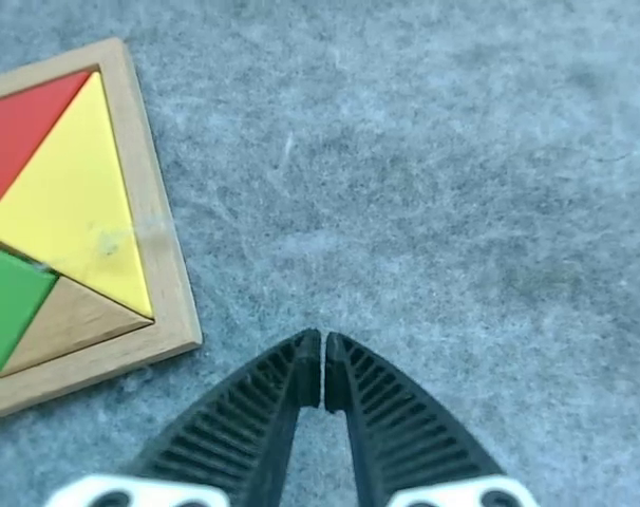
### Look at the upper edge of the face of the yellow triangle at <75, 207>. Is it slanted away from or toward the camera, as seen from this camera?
away from the camera

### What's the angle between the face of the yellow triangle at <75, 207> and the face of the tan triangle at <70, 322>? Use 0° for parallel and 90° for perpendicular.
2°

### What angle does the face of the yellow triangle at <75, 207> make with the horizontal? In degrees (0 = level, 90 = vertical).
1°

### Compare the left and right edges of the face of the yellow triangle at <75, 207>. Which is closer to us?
the right edge

